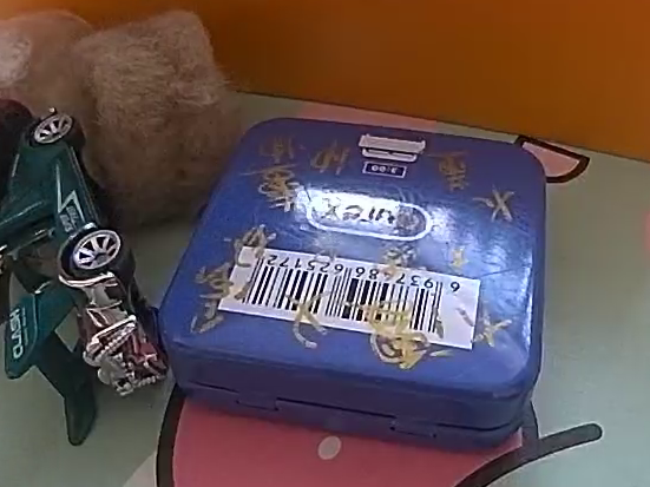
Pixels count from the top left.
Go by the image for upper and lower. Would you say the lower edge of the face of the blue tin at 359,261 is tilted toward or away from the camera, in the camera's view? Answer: Toward.
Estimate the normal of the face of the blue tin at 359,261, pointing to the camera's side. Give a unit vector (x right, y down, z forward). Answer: (-0.05, -0.67, -0.74)
